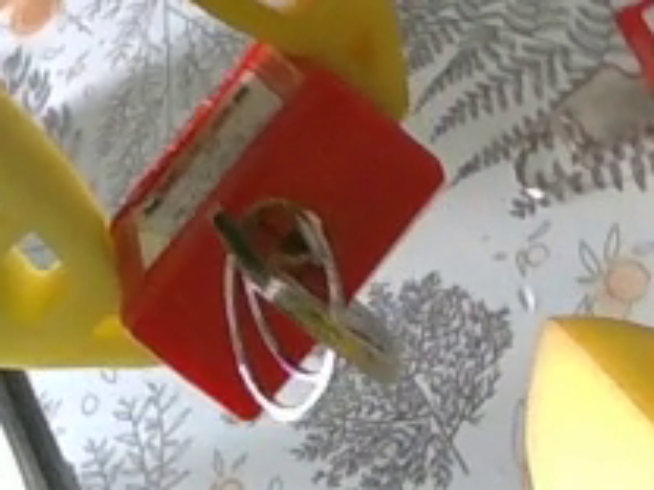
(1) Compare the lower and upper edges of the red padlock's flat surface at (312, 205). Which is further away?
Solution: Lower
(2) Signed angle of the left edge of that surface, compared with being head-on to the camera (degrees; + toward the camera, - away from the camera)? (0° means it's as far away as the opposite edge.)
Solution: 10
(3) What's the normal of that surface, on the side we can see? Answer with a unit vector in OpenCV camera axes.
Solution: (0.17, 0.26, -0.95)
